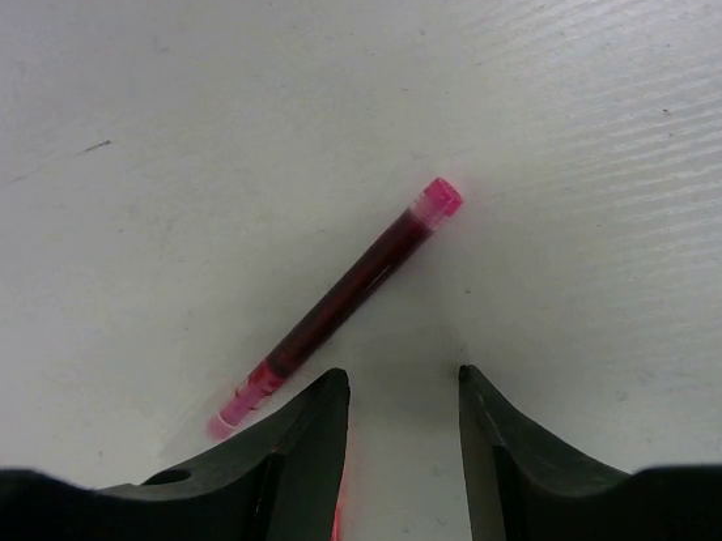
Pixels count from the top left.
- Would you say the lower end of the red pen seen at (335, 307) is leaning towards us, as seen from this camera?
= no
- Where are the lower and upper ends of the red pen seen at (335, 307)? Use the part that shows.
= (211, 436) and (452, 186)
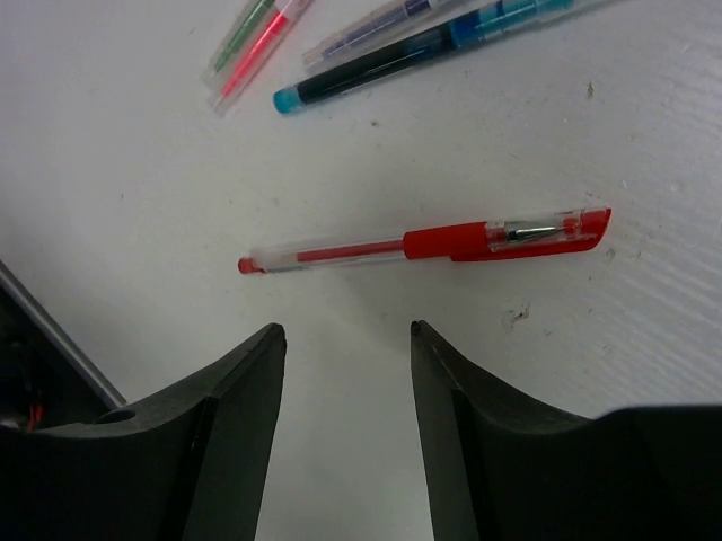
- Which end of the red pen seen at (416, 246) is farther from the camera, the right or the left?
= the left end
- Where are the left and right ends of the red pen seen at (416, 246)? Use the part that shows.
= (238, 263) and (612, 229)
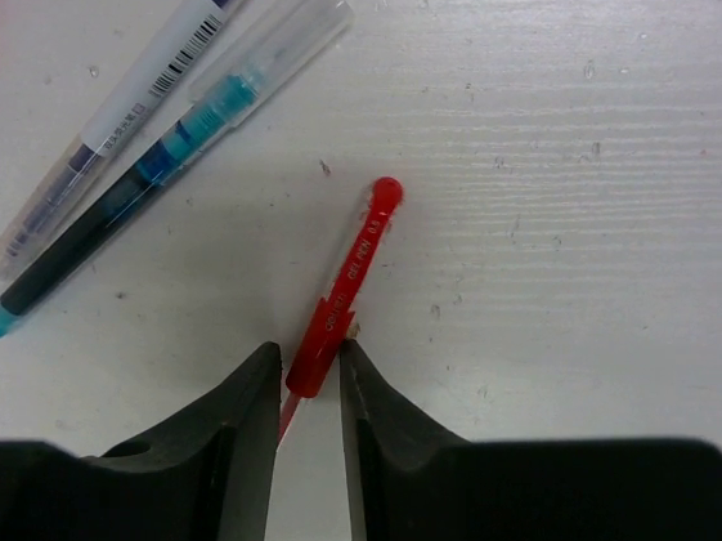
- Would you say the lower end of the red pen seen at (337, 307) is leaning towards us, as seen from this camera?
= no
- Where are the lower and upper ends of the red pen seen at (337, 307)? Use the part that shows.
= (277, 437) and (395, 179)
